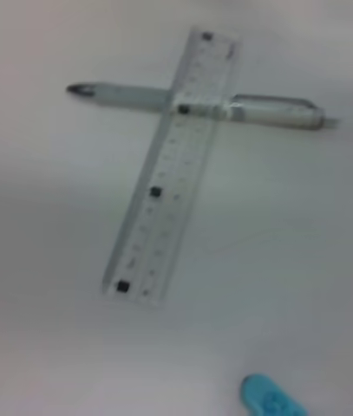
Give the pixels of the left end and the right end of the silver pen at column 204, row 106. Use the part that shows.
column 67, row 91 and column 338, row 120
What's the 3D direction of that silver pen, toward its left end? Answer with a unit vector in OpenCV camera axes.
[-0.99, -0.11, 0.09]
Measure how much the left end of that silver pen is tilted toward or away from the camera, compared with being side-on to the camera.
away by 3 degrees
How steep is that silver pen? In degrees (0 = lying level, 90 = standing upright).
2 degrees
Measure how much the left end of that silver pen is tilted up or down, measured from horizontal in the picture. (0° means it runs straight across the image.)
up by 6 degrees
